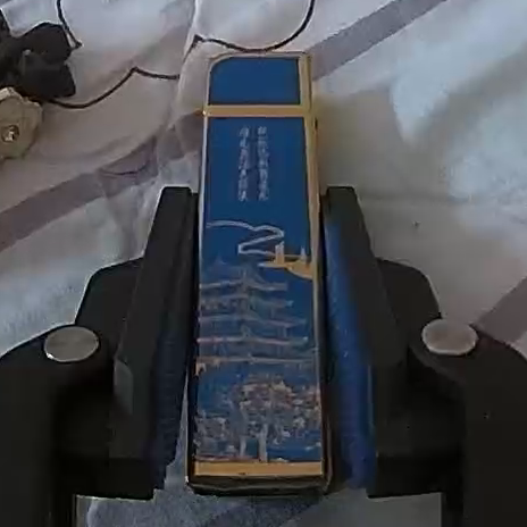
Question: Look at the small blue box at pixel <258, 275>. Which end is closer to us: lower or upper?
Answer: lower

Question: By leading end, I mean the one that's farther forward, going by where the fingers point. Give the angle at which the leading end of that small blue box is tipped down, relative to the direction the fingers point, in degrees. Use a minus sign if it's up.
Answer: -26

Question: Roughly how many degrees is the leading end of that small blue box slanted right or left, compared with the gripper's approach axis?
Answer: 1 deg left

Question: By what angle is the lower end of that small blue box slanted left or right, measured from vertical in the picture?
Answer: 1 deg right

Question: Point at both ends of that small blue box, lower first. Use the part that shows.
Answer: <262, 493> and <254, 54>

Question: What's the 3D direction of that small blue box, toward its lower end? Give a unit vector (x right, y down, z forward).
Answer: x=0.02, y=0.86, z=-0.51

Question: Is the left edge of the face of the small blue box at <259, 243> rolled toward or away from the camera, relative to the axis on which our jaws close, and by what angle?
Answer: 0 deg

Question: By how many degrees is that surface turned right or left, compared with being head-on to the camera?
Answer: 1 deg right

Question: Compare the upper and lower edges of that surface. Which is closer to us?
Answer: lower

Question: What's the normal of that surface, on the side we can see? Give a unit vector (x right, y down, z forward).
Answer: x=0.02, y=-0.52, z=-0.85

